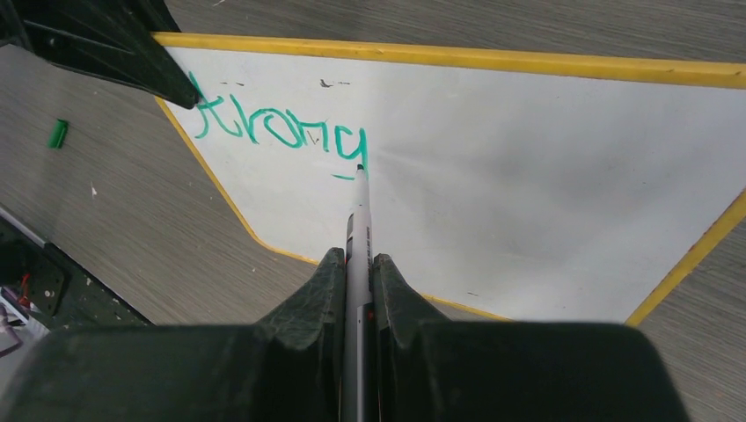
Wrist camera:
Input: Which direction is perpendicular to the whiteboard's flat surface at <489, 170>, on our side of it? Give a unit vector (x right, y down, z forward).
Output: [-0.38, 0.75, -0.55]
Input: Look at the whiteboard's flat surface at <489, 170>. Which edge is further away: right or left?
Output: The left edge.
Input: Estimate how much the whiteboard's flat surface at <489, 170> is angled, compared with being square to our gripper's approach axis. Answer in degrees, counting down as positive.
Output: 5
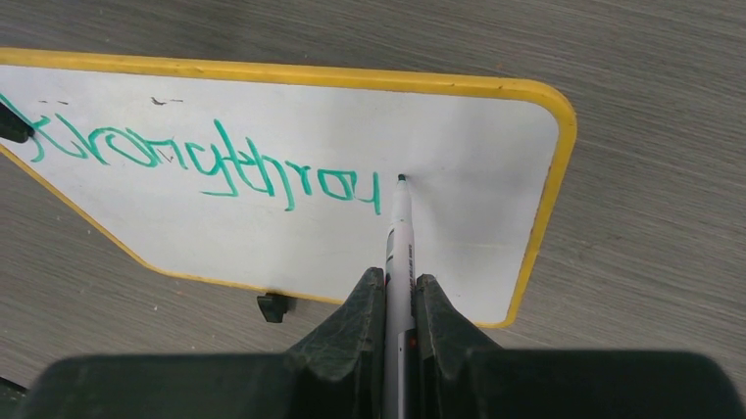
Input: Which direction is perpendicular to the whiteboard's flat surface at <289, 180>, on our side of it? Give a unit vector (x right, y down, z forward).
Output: [-0.24, 0.80, -0.55]
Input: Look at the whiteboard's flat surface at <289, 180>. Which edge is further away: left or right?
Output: The left edge.
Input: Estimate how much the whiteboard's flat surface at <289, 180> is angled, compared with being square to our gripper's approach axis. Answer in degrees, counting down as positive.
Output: 8
